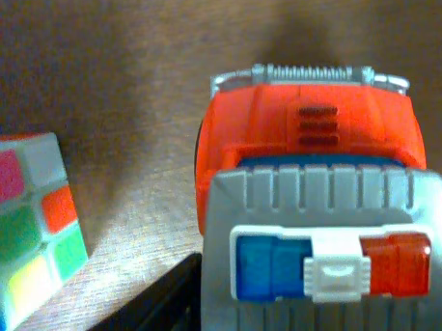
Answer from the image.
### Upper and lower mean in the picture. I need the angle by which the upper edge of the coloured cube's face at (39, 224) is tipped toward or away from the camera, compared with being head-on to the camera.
2 degrees away from the camera

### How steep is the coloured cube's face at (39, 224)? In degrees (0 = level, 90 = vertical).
88 degrees

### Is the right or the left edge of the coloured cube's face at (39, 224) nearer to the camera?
the left edge

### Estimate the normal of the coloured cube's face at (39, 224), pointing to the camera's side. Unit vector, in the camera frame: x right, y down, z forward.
(0.97, -0.07, -0.21)

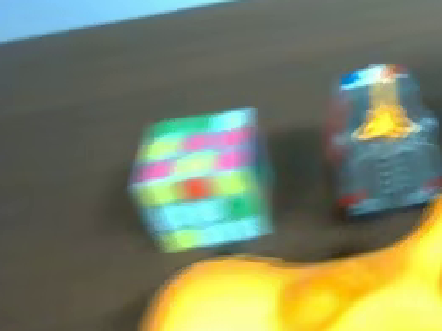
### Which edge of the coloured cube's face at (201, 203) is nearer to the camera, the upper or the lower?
the upper edge

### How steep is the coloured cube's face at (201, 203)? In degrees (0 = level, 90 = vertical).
87 degrees

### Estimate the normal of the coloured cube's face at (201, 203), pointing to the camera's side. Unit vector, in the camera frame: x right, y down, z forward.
(-0.07, 0.69, -0.72)

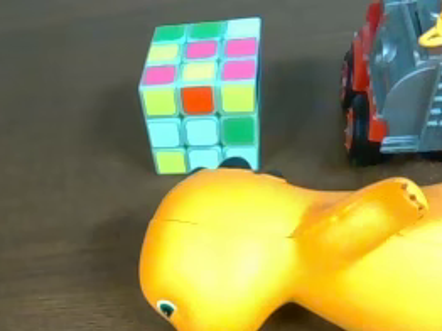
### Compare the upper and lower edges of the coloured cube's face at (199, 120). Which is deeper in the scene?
the lower edge

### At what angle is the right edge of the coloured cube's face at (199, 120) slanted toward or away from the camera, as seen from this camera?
6 degrees toward the camera

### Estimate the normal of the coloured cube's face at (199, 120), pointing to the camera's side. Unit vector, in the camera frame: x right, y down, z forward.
(-0.06, 0.70, -0.72)

